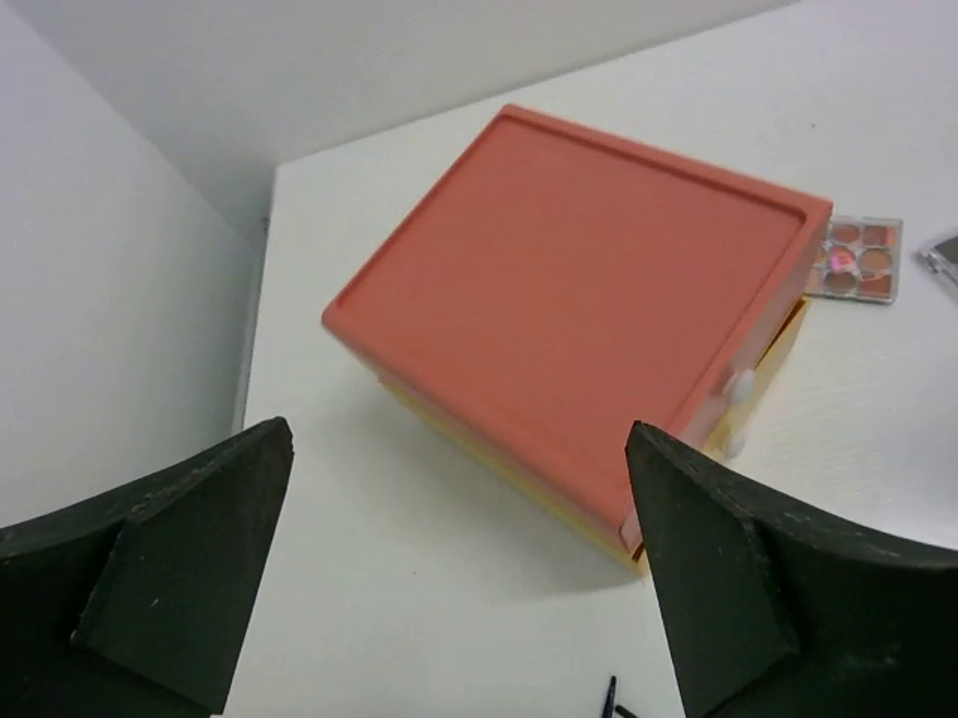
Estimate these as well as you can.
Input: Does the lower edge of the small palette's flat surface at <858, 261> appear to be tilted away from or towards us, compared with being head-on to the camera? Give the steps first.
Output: Normal (right, down, forward): [-0.28, -0.45, -0.85]
Result: Towards us
